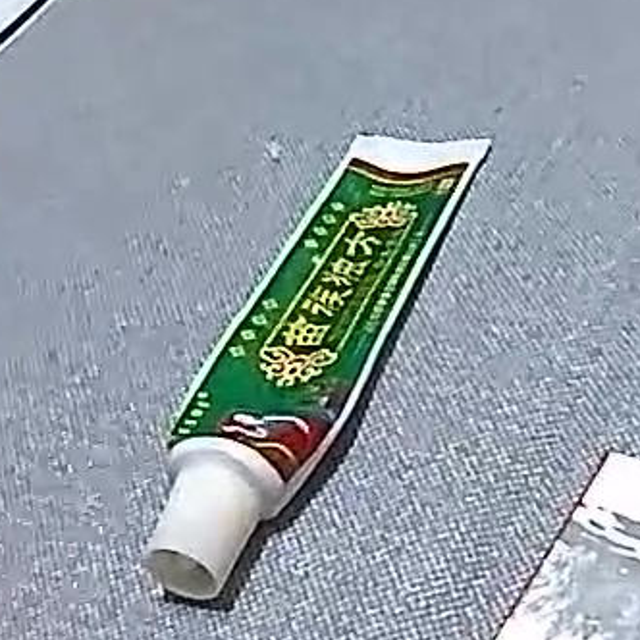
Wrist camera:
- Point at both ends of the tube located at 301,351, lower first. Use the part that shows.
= 164,592 and 448,118
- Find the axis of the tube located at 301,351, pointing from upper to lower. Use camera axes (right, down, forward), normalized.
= [-0.36, 0.60, -0.71]
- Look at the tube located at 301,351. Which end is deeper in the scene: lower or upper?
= upper
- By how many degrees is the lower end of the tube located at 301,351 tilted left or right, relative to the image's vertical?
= left by 31 degrees
